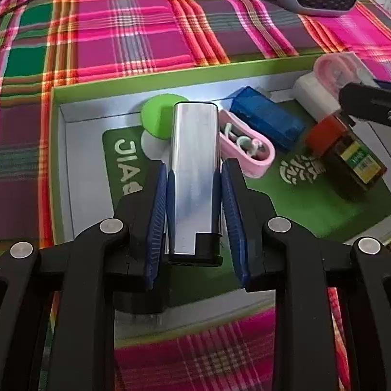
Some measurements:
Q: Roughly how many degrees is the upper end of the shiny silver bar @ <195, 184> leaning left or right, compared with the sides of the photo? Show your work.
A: Ends: upper <195, 102>; lower <195, 265>
Result: 0 degrees
